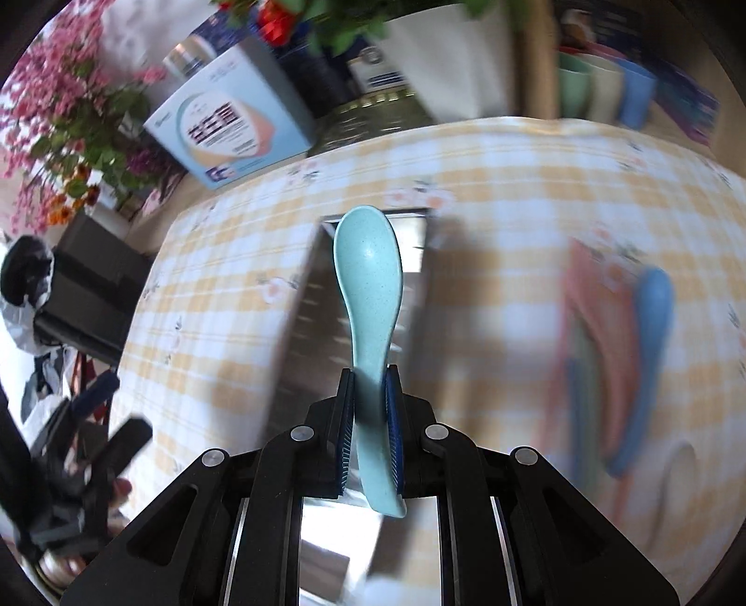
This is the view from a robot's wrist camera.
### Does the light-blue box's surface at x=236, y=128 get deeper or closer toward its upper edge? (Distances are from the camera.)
Closer

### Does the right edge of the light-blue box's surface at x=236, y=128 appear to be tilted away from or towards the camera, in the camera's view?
Towards the camera

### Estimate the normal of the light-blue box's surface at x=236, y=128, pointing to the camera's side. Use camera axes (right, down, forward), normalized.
[-0.10, 0.90, -0.42]

